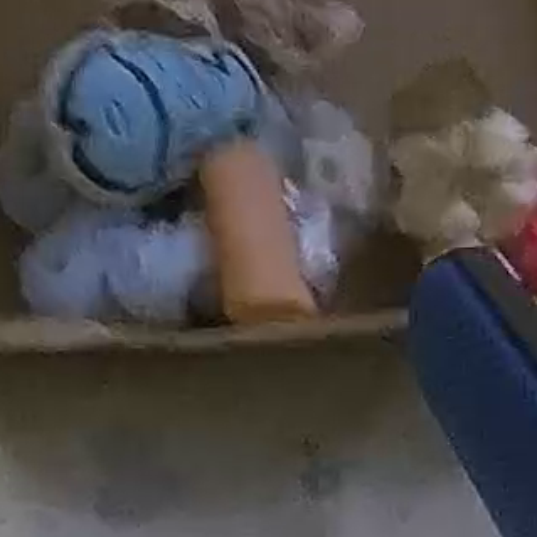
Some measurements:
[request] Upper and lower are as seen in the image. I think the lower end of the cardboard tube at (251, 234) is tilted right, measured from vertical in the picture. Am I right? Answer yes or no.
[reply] yes
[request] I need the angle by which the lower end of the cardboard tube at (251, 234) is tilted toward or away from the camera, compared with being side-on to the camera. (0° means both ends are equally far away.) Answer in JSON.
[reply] {"direction": "toward", "degrees": 35}
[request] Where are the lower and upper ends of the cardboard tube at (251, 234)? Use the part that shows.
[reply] (269, 328) and (232, 140)
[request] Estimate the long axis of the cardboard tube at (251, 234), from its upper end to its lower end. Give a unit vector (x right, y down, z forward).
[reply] (0.18, 0.83, -0.53)
